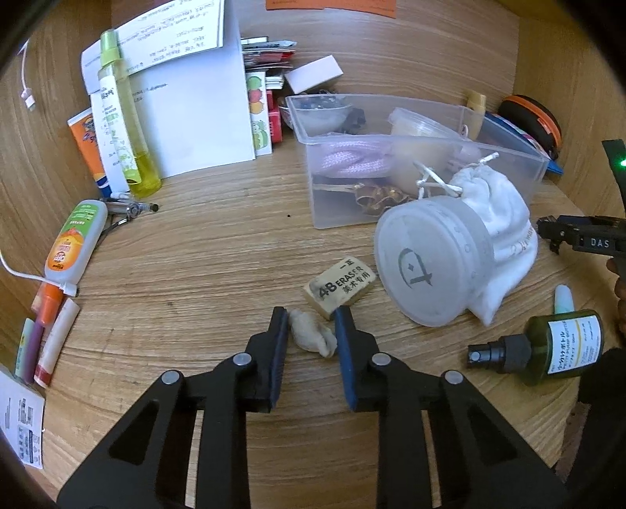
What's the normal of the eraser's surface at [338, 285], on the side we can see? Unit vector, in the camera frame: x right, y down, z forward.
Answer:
(-0.01, -0.63, -0.78)
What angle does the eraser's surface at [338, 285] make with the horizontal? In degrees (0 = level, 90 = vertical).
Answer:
4°
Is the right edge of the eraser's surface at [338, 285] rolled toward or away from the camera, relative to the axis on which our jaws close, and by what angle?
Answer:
toward by 2°
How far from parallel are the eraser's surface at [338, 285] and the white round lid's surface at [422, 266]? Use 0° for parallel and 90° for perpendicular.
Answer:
84°
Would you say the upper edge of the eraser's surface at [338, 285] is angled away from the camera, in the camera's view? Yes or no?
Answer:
yes
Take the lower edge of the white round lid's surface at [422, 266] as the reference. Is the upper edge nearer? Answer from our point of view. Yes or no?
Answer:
yes
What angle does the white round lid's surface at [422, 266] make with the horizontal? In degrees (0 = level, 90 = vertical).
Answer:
86°
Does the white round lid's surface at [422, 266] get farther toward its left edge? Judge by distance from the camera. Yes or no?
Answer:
yes
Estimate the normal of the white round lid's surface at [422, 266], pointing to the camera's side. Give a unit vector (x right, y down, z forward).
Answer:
(-0.87, 0.32, -0.38)
